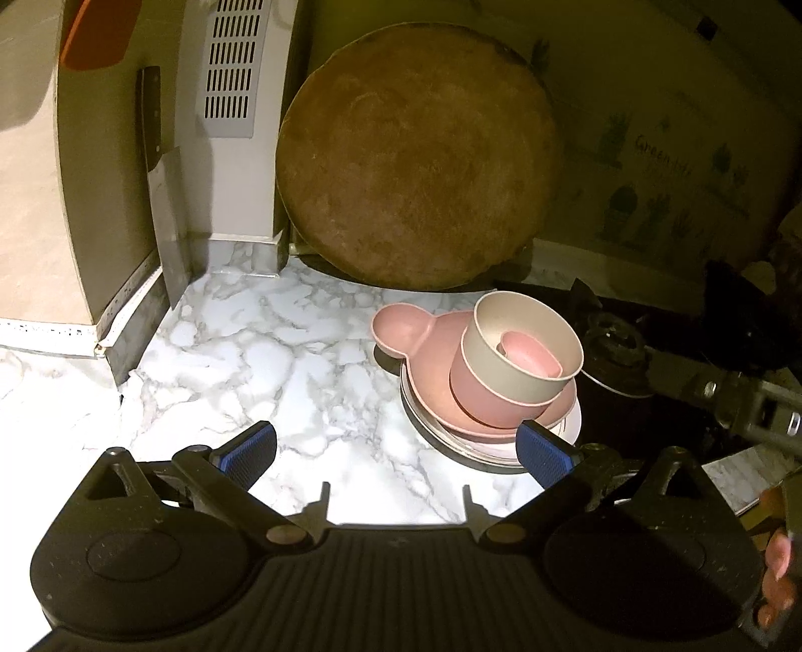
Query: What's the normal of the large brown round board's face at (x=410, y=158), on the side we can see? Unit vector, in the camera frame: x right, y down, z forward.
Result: [0.10, 0.65, -0.75]
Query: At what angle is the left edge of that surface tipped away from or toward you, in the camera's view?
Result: 7 degrees toward me
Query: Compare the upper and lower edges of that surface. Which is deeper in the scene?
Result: the lower edge
